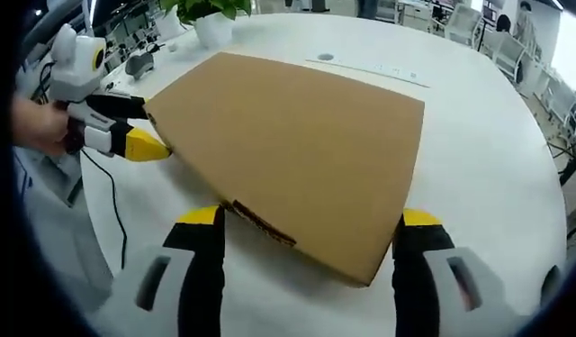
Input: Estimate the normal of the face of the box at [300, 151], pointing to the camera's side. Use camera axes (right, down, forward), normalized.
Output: (-0.14, -0.52, -0.84)
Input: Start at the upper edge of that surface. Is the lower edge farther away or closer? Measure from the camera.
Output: Closer.
